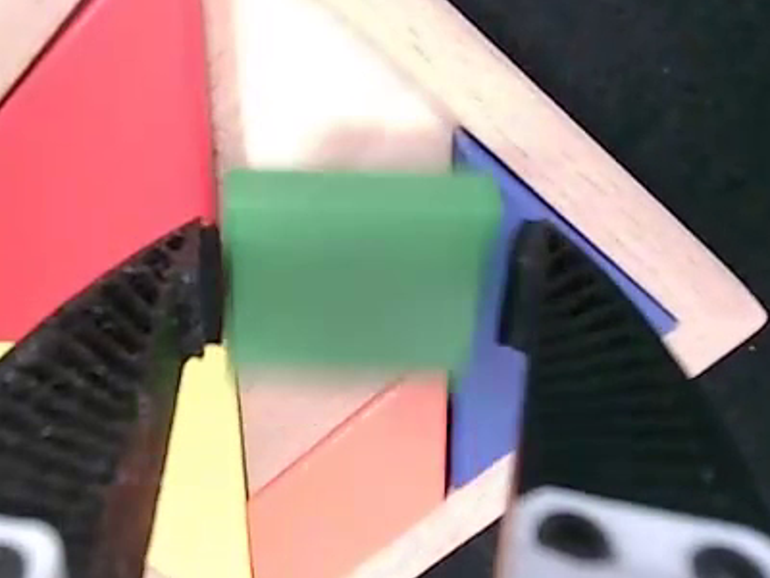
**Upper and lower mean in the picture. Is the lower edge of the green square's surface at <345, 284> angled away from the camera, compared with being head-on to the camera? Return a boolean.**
true

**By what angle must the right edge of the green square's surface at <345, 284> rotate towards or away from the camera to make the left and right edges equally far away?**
turn it 2 degrees towards the camera

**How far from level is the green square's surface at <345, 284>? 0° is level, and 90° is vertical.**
6 degrees

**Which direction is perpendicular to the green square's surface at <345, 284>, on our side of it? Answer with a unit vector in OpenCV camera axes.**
(0.07, 0.61, -0.79)

